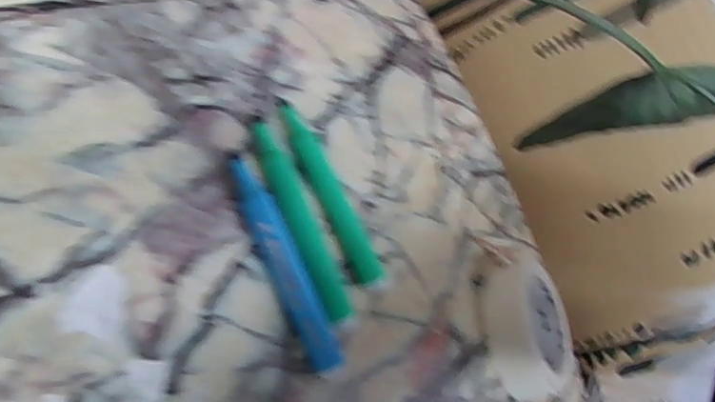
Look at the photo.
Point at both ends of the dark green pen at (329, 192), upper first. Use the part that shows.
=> (280, 99) and (376, 286)
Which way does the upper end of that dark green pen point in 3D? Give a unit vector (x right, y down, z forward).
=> [-0.45, -0.89, -0.03]
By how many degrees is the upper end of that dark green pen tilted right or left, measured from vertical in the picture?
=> left by 27 degrees
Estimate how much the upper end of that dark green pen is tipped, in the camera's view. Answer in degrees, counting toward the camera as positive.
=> 0
